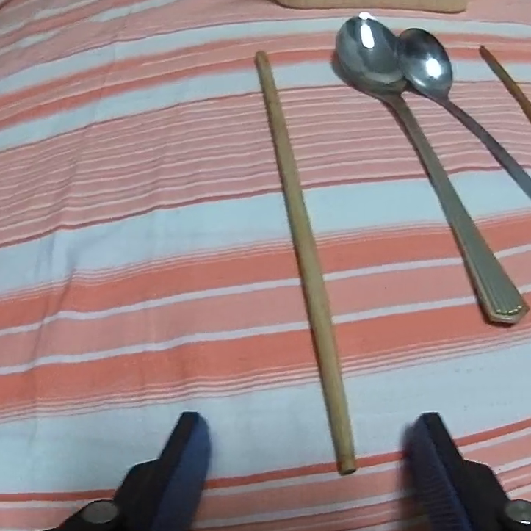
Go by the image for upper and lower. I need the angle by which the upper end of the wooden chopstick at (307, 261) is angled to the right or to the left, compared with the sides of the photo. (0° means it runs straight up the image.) 12 deg to the left
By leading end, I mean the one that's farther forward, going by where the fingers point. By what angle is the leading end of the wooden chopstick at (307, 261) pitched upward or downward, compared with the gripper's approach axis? 41 deg upward
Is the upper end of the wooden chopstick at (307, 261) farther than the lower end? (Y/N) Y
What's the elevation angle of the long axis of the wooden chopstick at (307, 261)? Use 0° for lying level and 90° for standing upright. 1 deg
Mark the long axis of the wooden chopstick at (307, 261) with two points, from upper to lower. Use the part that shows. (261, 51) and (351, 473)
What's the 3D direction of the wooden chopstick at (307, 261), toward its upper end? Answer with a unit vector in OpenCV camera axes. (-0.11, -0.77, 0.63)
